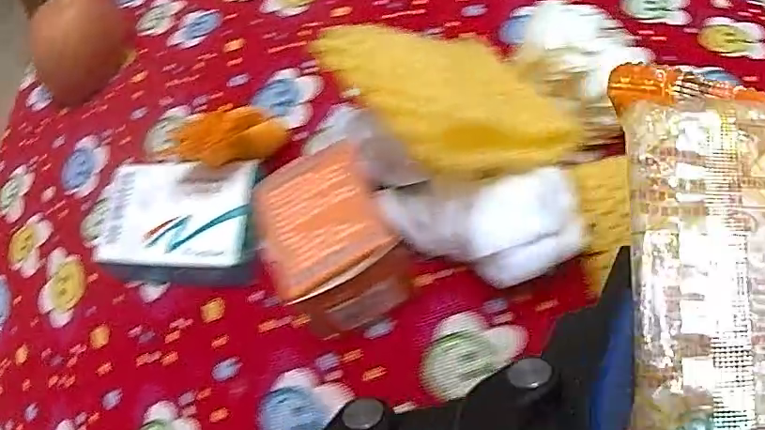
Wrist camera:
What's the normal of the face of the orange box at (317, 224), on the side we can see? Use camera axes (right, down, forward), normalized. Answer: (-0.27, -0.45, -0.85)
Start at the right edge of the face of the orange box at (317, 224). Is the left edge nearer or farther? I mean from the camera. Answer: farther
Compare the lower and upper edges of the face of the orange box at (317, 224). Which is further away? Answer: upper
